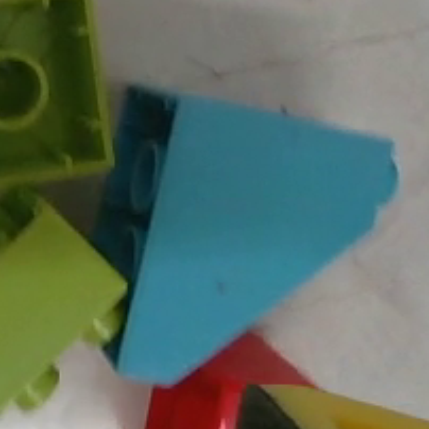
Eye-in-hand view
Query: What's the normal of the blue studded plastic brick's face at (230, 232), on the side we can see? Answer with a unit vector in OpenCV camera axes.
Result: (0.36, 0.23, -0.90)
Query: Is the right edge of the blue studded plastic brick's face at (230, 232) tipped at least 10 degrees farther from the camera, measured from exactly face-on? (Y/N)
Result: Y
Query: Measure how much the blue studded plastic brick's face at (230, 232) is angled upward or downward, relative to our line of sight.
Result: 15 degrees down
